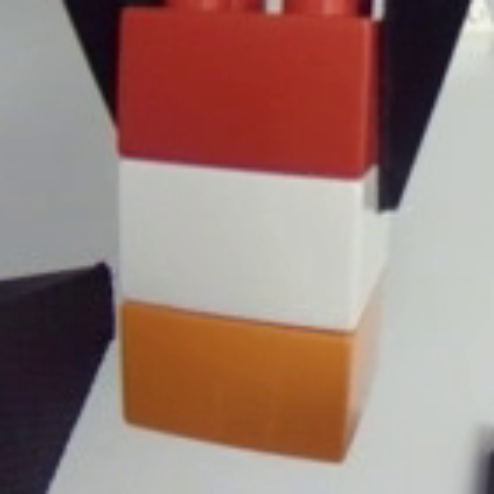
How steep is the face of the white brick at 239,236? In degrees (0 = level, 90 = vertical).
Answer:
49°
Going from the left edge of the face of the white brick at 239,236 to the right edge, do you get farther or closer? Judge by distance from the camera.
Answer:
closer
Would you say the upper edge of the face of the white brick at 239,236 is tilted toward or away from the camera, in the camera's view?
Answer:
toward
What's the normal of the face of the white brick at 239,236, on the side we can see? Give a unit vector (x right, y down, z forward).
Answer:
x=-0.28, y=0.28, z=-0.92
